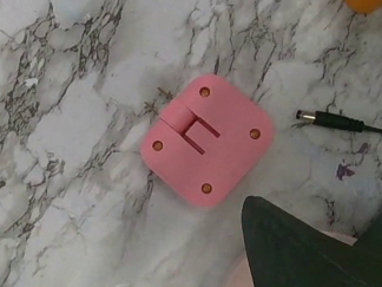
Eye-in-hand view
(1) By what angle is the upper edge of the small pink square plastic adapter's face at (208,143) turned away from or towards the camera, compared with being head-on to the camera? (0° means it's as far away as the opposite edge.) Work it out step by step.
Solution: Normal (right, down, forward): [-0.02, -0.08, -1.00]
Result: 5° away
